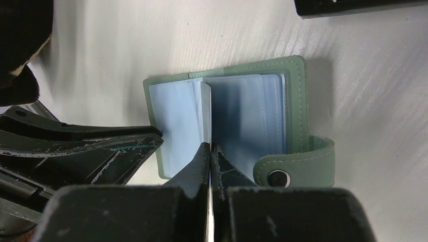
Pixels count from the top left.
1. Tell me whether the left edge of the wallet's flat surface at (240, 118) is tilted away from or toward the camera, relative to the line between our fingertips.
Away from the camera.
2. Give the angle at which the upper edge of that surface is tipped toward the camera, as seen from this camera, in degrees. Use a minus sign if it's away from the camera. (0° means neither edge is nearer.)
11
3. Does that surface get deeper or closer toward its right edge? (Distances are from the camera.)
Closer.
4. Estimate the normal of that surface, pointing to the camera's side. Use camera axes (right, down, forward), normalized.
[-0.63, 0.17, -0.76]
